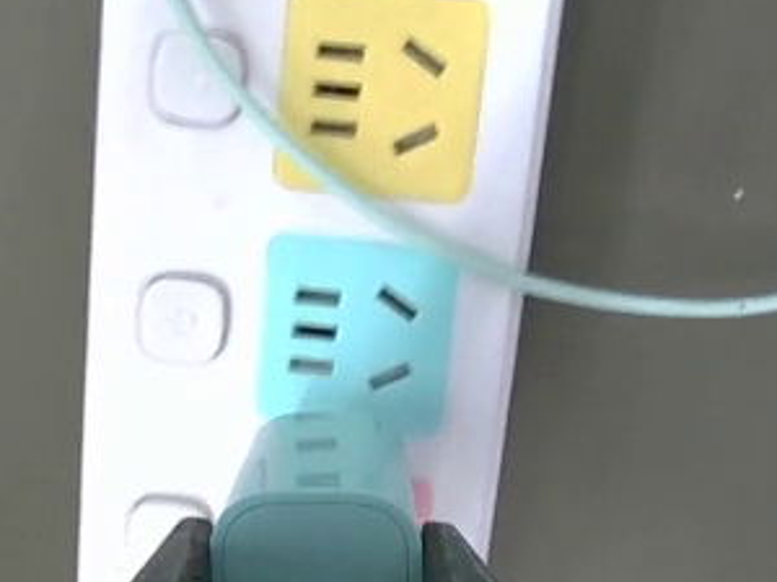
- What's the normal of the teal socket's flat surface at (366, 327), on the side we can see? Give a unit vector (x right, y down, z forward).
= x=-0.01, y=0.07, z=-1.00
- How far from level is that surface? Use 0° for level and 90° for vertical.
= 3°.
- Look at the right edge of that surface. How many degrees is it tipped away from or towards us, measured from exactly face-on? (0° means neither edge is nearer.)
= Towards by 2°.
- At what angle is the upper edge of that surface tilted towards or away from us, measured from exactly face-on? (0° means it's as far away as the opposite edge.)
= Towards by 6°.
